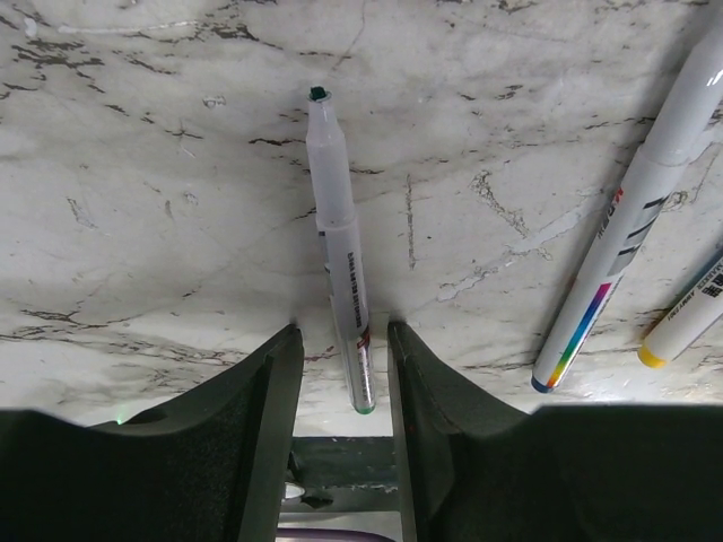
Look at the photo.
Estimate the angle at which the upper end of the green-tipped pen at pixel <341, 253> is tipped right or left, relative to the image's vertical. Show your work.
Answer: Ends: upper <316, 86>; lower <365, 414>
Result: left by 8 degrees
